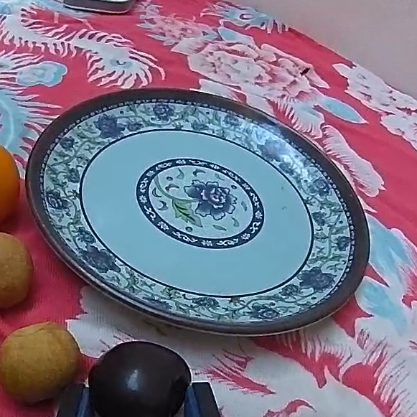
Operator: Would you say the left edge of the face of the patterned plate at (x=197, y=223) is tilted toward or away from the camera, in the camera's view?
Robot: toward
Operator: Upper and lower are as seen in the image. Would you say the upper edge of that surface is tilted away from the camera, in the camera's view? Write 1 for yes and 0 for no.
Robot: 1
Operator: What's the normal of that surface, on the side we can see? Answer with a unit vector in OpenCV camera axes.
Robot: x=0.25, y=-0.72, z=-0.65
